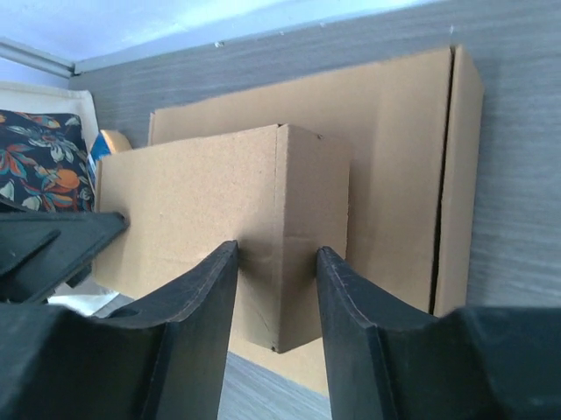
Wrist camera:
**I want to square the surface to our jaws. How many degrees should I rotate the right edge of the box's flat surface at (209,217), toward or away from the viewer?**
turn it 40 deg away from the viewer

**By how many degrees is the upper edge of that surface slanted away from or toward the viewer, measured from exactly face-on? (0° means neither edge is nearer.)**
2 deg away from the viewer

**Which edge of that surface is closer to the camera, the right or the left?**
the right edge

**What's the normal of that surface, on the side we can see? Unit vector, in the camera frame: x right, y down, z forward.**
[-0.65, -0.03, -0.76]

